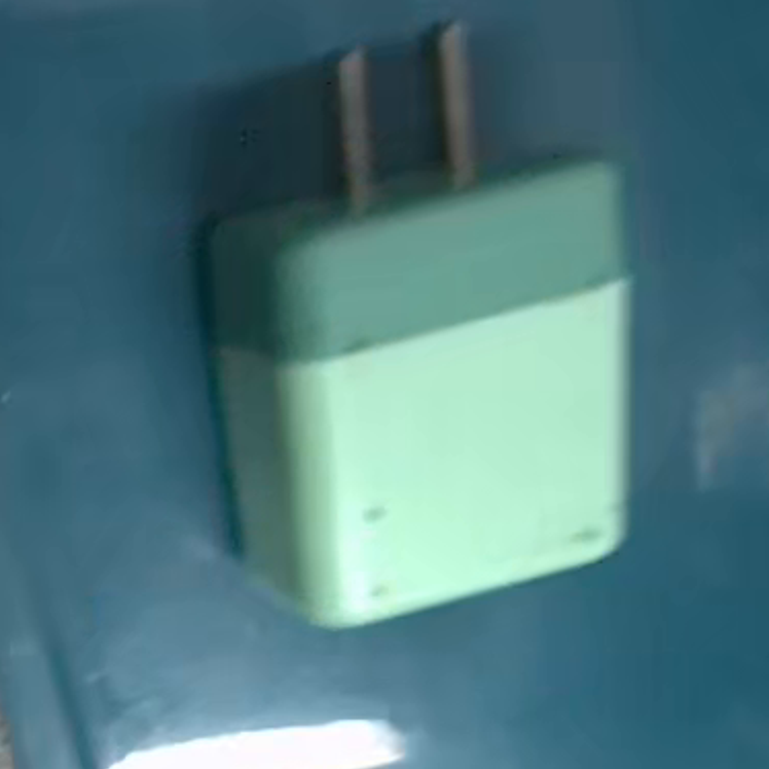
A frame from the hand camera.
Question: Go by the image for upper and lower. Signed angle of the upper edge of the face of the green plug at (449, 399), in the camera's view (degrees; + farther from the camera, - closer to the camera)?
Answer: -10

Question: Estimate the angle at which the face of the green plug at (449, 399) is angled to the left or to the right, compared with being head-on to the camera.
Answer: To the right by 24 deg

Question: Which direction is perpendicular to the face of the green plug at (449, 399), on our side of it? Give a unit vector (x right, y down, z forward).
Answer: [0.37, 0.14, -0.92]

